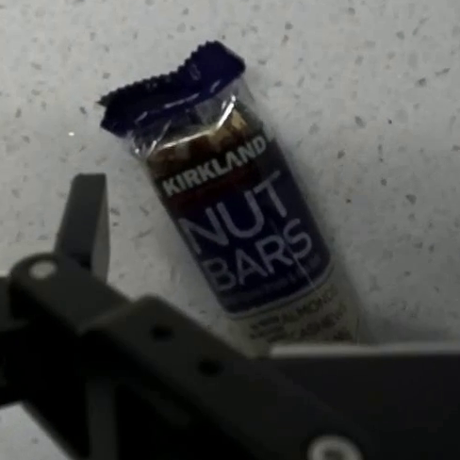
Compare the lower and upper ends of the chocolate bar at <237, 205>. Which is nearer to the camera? upper
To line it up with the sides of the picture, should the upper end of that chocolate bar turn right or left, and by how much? turn it 27° right
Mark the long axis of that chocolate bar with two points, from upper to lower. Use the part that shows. <164, 62> and <316, 359>
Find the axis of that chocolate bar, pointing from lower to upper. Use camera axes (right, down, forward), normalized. x=-0.44, y=-0.85, z=-0.29
